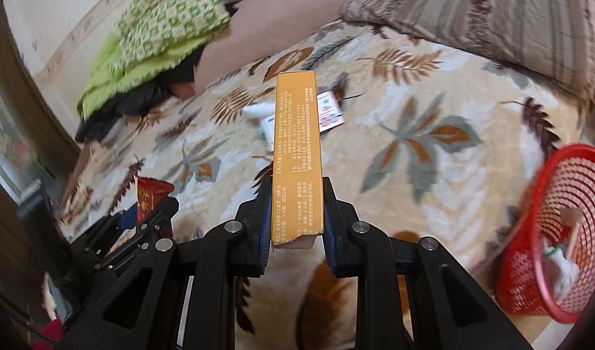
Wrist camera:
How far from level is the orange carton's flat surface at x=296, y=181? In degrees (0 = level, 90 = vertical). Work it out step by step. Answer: Normal (right, down, forward): x=-0.11, y=-0.31, z=-0.94
Up: x=-0.36, y=-0.58, z=-0.73
Result: 25°
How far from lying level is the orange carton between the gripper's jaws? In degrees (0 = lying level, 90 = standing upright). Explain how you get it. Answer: Ends: upper x=296, y=71; lower x=299, y=248
Axis, lower to upper (right, down, forward): x=-0.01, y=-0.95, z=0.32
Up: x=-0.36, y=-0.58, z=-0.73
Result: 19°
